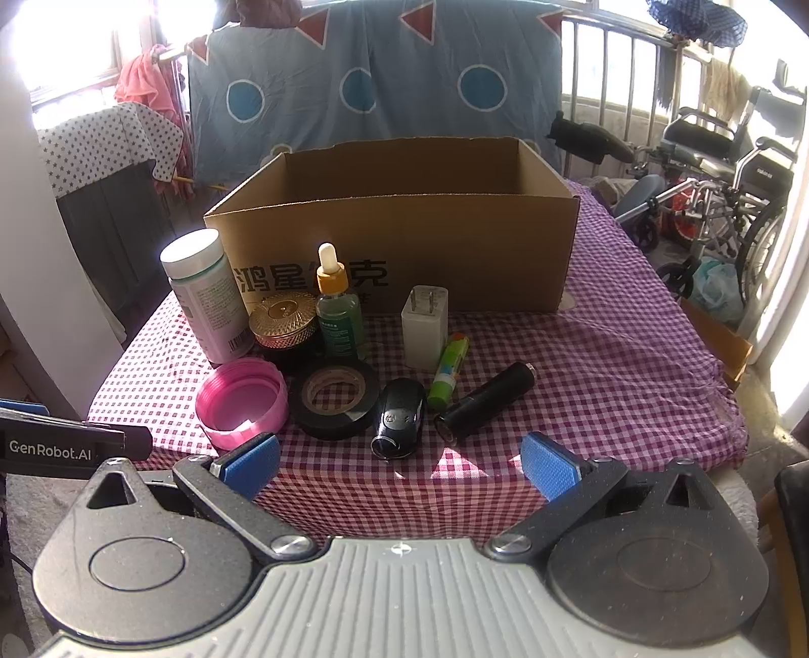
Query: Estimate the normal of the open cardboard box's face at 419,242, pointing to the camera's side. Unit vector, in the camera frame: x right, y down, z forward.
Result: x=-0.05, y=0.65, z=-0.76
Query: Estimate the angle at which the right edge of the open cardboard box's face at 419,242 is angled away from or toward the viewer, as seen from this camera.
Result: toward by 1°
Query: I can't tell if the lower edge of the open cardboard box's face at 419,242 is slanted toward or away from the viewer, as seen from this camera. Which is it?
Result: away
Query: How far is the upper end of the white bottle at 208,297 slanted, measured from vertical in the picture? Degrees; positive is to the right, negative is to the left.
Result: -20
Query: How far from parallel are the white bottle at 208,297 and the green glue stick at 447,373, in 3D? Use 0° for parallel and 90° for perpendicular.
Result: 81°
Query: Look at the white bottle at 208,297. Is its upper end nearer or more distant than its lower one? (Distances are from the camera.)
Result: nearer
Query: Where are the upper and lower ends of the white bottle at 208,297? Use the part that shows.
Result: 188,233 and 232,360
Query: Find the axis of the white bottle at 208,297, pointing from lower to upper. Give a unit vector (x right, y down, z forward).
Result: x=-0.05, y=-0.81, z=-0.59
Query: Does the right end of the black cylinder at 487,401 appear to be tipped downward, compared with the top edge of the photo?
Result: no
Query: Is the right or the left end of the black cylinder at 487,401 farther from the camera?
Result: right
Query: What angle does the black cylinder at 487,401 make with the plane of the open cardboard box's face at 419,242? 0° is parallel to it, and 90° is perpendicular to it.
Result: 40°
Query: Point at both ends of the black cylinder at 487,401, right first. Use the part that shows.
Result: 532,365 and 441,436
